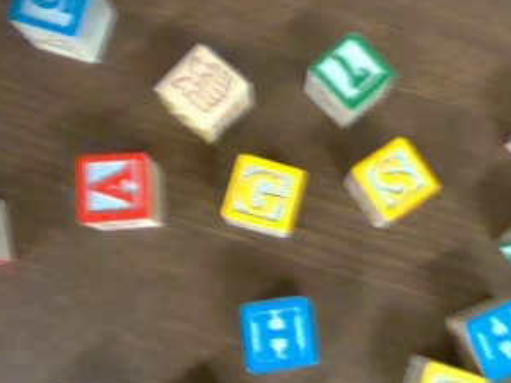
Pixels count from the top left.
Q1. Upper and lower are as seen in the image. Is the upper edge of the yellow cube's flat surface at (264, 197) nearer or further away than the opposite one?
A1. further away

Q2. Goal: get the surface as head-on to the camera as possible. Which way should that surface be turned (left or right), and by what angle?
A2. turn it 2° right

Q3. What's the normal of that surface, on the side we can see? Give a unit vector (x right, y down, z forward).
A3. [-0.04, -0.20, -0.98]

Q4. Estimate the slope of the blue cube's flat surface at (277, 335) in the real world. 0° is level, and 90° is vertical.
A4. 2°

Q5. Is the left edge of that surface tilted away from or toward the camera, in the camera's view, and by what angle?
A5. 0°

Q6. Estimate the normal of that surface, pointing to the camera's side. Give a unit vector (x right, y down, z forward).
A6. [-0.04, -0.17, -0.98]

